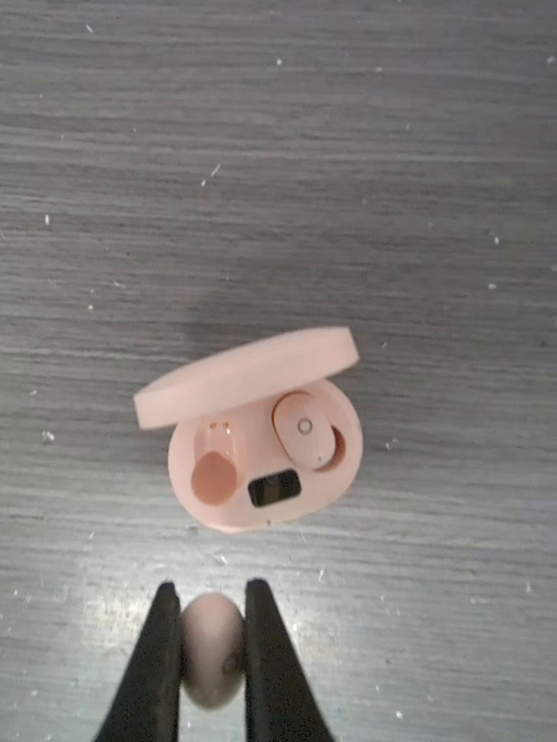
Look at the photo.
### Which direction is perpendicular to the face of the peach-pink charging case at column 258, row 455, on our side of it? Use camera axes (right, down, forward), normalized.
x=0.02, y=0.13, z=-0.99

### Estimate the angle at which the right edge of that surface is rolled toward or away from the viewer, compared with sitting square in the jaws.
7 degrees toward the viewer

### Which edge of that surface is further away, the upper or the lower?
the lower edge

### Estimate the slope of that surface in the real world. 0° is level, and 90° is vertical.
6 degrees

